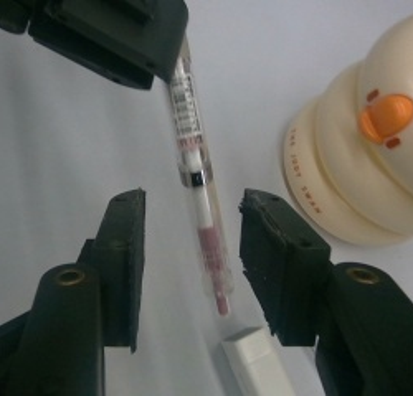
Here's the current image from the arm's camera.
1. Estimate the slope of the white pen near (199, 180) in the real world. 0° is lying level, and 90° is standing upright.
26 degrees.
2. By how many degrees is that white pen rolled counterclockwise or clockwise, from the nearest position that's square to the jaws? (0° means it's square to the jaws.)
Counterclockwise by 13 degrees.
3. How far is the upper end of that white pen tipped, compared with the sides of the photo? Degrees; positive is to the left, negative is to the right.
11
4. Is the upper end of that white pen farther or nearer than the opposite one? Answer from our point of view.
Nearer.
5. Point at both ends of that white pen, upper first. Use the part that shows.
(171, 42) and (226, 315)
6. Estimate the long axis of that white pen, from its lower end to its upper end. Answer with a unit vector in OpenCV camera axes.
[-0.19, -0.95, -0.24]
